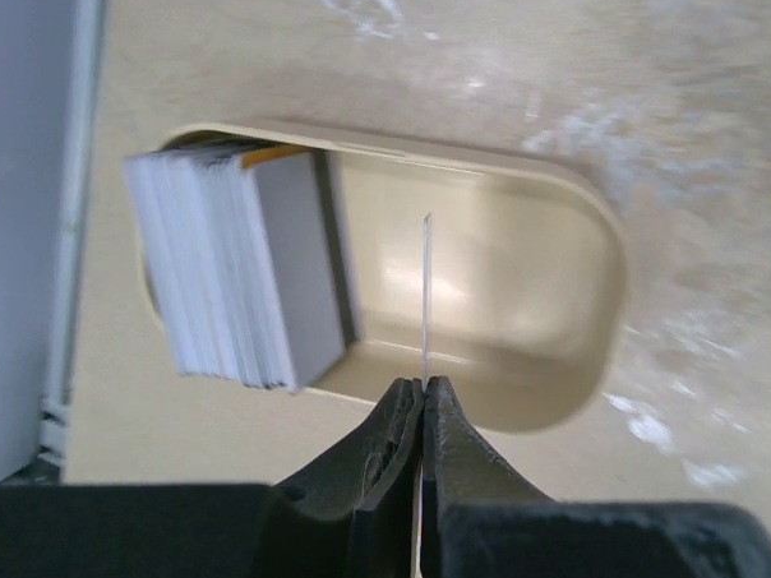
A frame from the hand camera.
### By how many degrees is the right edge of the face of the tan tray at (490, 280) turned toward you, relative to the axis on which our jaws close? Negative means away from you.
12

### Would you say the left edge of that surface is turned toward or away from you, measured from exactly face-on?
away

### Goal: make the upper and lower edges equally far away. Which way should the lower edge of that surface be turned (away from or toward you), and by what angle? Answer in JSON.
{"turn": "toward", "degrees": 17}

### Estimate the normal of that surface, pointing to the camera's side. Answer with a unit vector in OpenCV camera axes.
x=-0.31, y=0.31, z=-0.90

